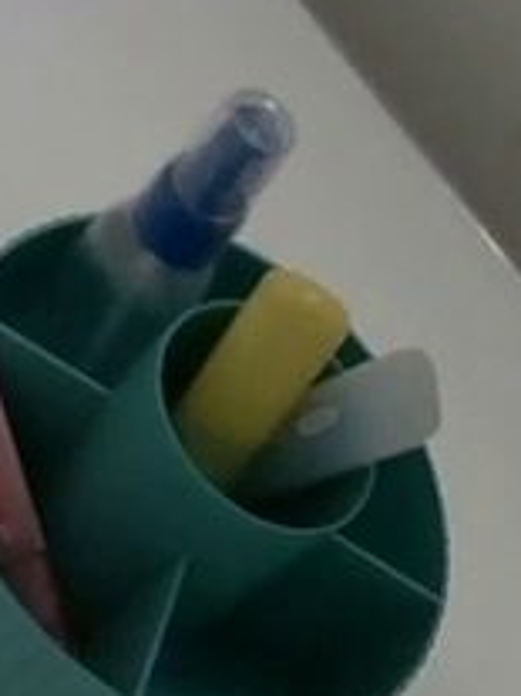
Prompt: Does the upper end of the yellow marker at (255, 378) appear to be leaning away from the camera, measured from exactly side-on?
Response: no

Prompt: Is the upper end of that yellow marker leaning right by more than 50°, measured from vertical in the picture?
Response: no

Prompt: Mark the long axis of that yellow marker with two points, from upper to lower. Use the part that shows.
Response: (319, 285) and (191, 468)

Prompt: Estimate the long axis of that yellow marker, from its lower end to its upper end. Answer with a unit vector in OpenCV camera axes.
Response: [0.55, -0.78, -0.30]

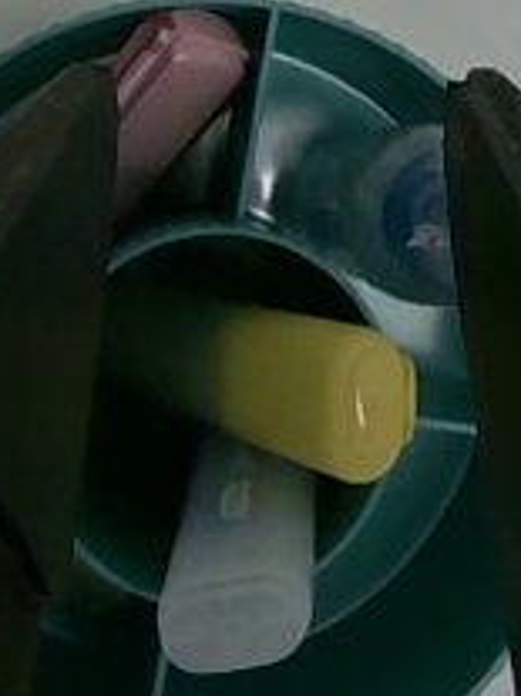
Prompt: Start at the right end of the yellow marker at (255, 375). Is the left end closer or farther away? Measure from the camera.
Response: farther away

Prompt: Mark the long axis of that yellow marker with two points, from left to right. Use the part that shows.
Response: (99, 320) and (414, 429)

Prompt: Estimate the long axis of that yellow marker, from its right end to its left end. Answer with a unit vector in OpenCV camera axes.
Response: [-0.62, -0.19, 0.76]

